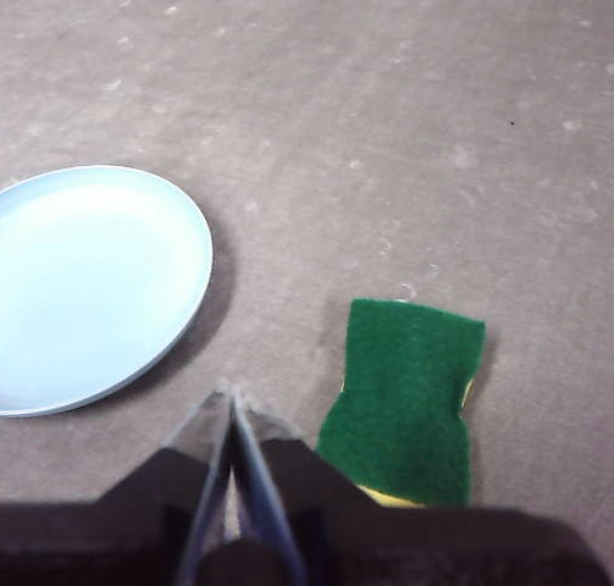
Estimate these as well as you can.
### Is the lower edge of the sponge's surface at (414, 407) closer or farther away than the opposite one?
Closer.

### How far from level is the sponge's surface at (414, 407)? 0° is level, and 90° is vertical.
1°.

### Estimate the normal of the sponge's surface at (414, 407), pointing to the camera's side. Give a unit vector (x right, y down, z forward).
(-0.02, -0.58, -0.81)

